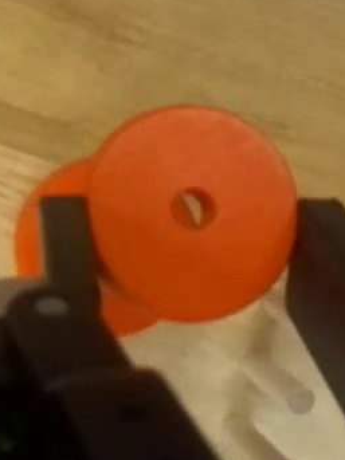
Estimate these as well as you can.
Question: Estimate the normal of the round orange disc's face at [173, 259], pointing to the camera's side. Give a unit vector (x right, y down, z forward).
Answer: x=0.14, y=-0.06, z=-0.99

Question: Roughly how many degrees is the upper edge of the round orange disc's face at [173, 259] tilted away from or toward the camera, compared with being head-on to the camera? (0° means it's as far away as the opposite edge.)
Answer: Away by 2 degrees.

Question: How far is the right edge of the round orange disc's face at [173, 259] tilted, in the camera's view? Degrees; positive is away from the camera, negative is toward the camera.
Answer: 8

